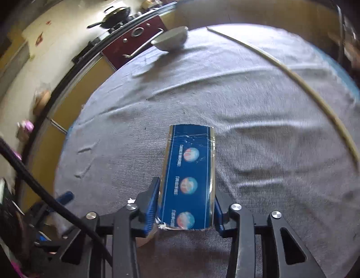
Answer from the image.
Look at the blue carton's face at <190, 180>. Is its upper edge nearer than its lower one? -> no
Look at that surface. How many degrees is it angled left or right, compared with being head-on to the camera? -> left by 4 degrees
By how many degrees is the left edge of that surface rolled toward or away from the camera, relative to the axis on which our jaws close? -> away from the camera by 7 degrees
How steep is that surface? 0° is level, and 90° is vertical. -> 16 degrees
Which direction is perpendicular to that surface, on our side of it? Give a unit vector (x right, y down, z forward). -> [-0.14, -0.54, -0.83]
